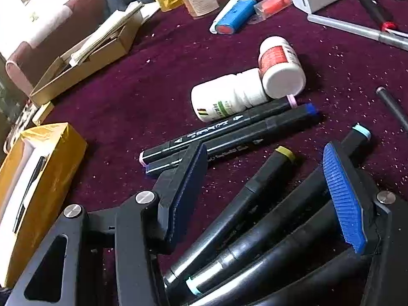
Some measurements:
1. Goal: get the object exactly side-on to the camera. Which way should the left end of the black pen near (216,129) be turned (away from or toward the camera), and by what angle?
Turn it toward the camera by 18 degrees
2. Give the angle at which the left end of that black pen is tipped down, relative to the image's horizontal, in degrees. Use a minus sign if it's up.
21
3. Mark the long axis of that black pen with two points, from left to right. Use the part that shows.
(138,159) and (294,98)
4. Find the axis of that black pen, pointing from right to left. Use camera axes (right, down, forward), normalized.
x=-0.88, y=0.33, z=0.35
